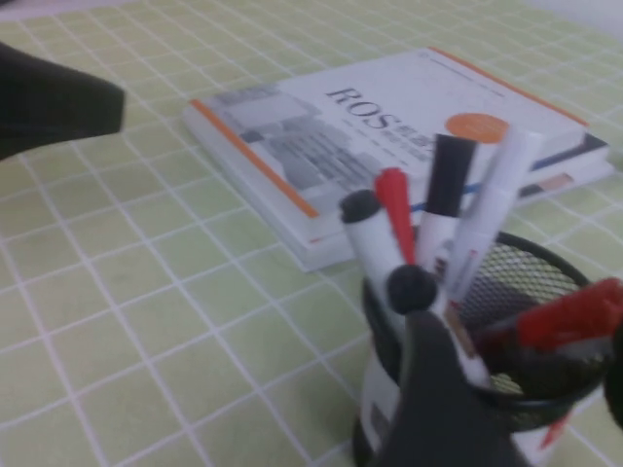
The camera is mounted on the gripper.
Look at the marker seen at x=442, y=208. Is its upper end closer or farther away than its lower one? closer
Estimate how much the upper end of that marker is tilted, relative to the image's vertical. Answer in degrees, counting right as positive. 11
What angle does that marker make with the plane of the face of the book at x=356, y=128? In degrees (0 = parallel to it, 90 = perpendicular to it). 66°
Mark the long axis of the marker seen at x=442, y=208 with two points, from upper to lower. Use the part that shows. x=456, y=136 and x=428, y=277
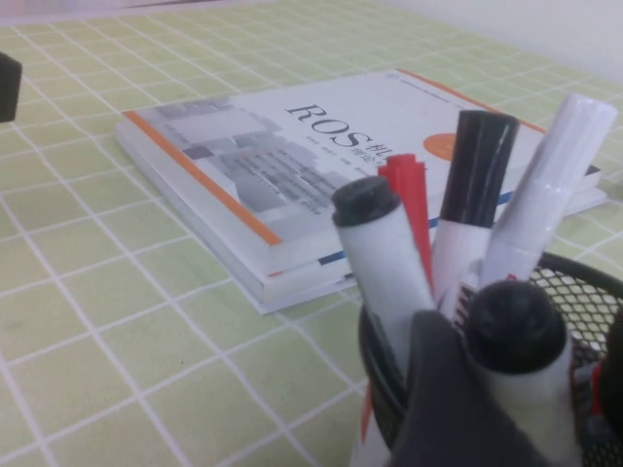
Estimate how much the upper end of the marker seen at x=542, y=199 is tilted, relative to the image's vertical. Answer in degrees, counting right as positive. 27
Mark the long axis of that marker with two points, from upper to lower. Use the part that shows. x=592, y=98 and x=495, y=292
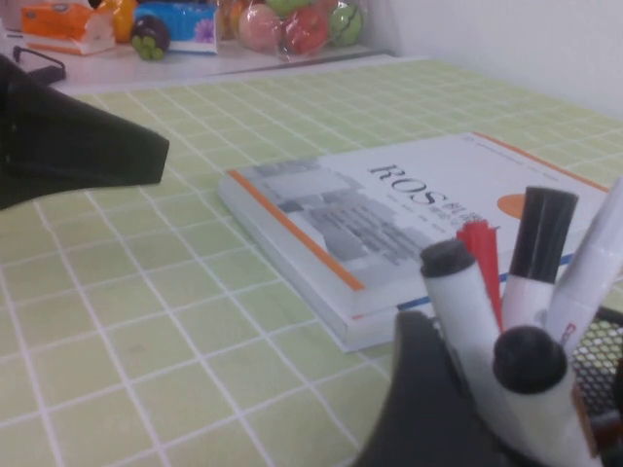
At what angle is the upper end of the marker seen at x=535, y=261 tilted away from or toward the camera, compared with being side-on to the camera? toward by 4°
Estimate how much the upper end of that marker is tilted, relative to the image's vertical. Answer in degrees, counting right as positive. 12
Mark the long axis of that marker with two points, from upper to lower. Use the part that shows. x=551, y=188 and x=519, y=333
